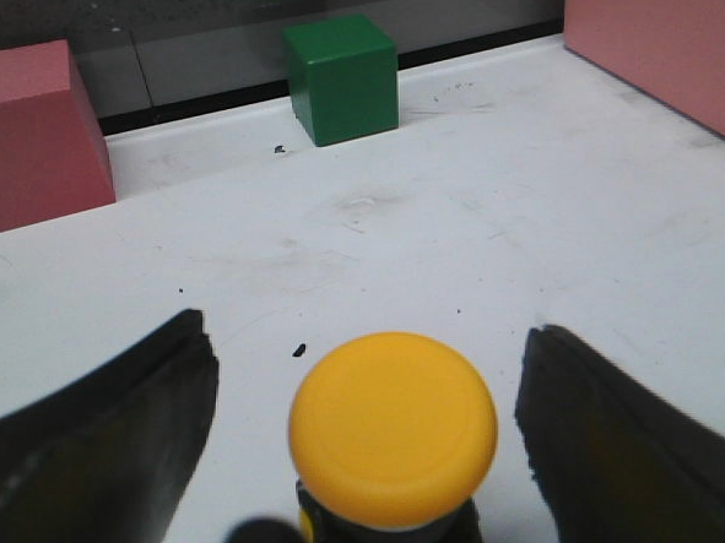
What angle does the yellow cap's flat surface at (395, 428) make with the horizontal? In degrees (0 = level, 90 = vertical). 1°
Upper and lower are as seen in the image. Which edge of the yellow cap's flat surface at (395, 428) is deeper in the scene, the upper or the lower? The upper edge
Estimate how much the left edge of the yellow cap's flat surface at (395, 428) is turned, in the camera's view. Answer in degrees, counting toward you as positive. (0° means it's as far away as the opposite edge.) -1
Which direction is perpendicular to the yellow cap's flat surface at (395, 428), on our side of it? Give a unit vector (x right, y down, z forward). x=-0.05, y=-0.73, z=-0.68
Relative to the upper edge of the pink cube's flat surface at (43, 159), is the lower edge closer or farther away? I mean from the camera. Farther away
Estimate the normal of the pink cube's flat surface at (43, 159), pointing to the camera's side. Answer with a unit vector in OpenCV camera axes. x=0.37, y=0.63, z=-0.68
